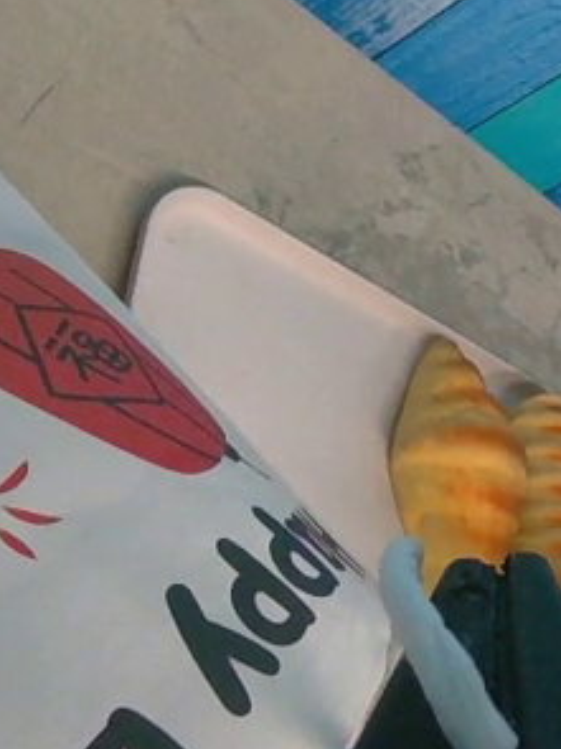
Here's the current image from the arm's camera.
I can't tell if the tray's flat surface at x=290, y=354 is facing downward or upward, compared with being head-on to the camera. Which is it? upward
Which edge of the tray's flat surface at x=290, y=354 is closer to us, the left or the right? the left edge
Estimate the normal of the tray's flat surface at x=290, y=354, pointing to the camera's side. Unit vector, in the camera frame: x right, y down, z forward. x=0.66, y=-0.28, z=-0.70
